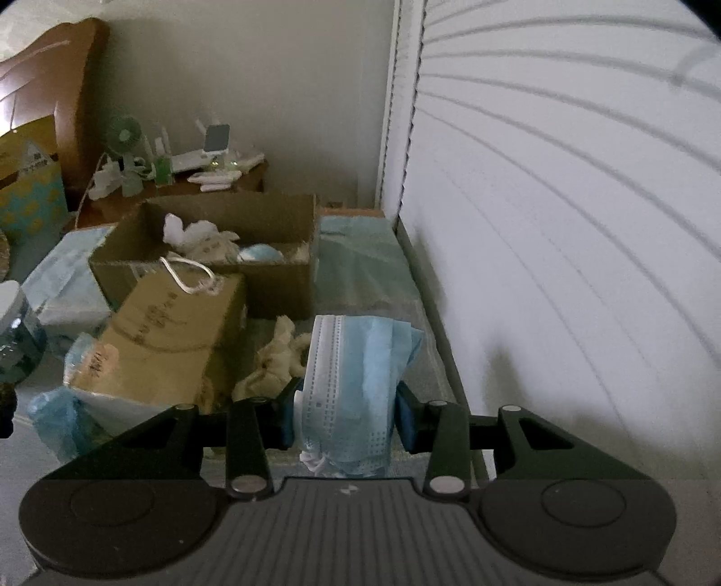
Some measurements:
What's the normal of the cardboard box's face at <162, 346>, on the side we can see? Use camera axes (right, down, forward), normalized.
(0.10, -0.78, -0.62)
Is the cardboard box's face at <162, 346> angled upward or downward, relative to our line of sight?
Up
